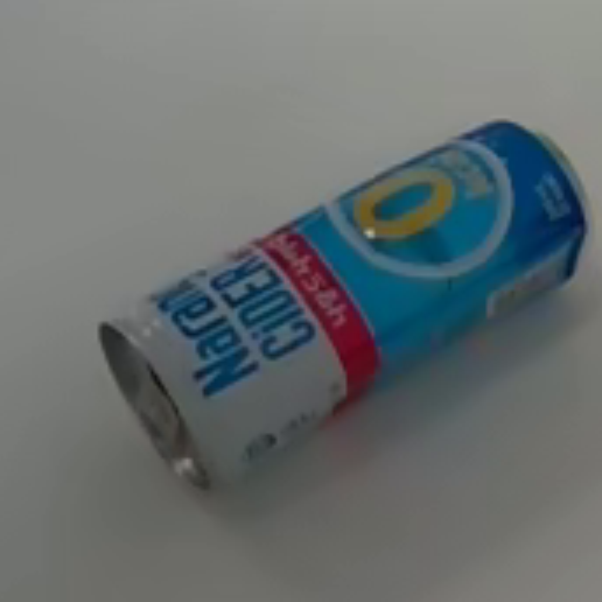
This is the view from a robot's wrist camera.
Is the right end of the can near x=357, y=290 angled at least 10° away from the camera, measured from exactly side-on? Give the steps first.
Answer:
Ends: right x=570, y=168; left x=135, y=417
Axis, left to right (right, down, forward): [0.81, -0.47, 0.34]
Result: yes
